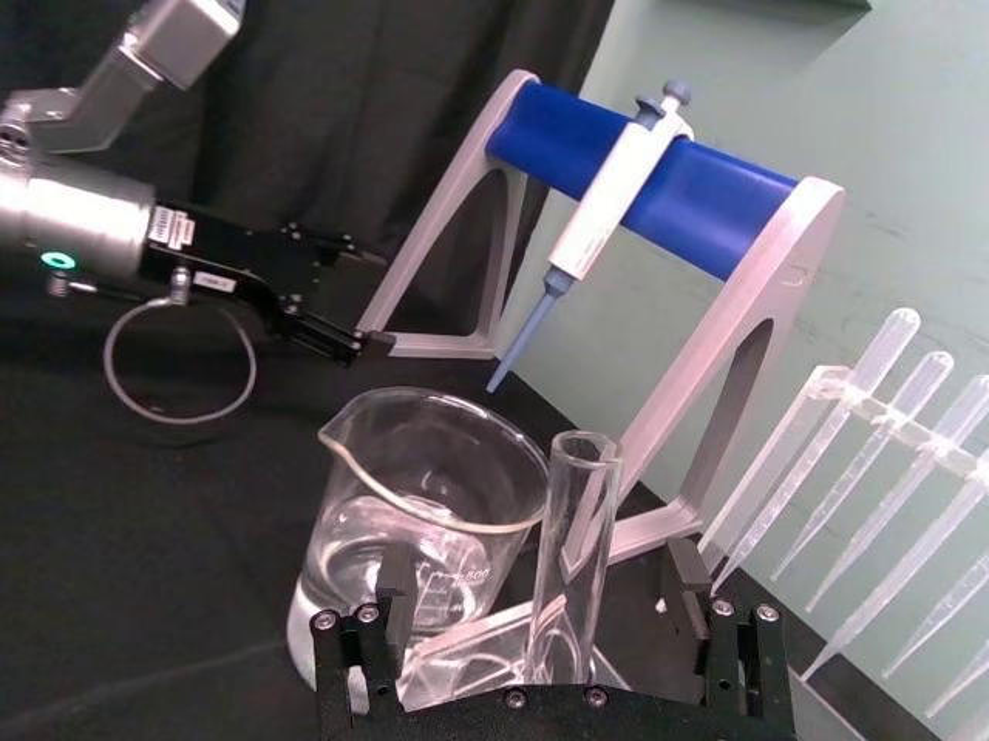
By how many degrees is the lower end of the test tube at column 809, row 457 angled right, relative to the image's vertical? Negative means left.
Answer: -36
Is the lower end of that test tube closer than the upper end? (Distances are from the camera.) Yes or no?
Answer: No.
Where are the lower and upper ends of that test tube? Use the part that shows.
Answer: column 711, row 592 and column 914, row 310
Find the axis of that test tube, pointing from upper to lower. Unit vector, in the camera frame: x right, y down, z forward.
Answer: [-0.37, 0.85, 0.39]
